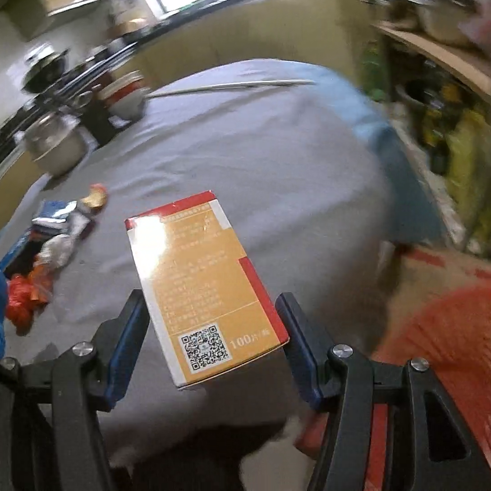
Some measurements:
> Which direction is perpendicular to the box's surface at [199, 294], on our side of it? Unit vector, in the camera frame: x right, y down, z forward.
[0.01, -0.54, -0.84]
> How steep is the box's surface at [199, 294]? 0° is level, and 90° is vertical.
20 degrees.
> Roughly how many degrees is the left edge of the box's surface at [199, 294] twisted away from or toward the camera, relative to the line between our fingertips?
6 degrees away.
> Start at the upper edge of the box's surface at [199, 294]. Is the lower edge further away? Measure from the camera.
No.
